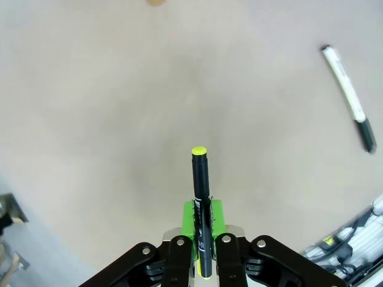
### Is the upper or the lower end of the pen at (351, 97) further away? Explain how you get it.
Ends: lower (372, 152); upper (324, 46)
Axis, upper to lower (right, down, forward): x=0.66, y=0.71, z=0.26
Result: the lower end

